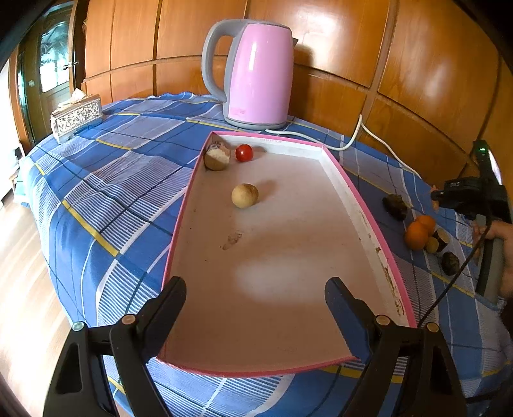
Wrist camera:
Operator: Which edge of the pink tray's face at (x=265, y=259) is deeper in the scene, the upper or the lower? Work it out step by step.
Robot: Normal (right, down, forward): [0.14, -0.72, -0.67]
Result: Upper.
